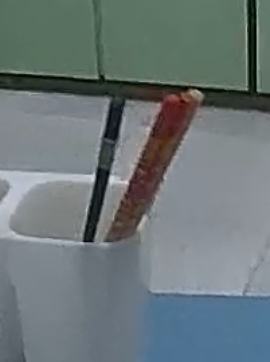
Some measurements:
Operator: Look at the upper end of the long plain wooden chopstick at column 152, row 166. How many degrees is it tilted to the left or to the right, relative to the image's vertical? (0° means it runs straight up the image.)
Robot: right by 25°
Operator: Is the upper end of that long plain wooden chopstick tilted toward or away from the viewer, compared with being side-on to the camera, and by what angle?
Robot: toward by 46°
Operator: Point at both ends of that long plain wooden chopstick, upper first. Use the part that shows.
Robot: column 188, row 86 and column 115, row 245
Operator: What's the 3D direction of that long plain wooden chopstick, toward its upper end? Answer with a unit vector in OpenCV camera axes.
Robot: [0.28, -0.63, -0.73]
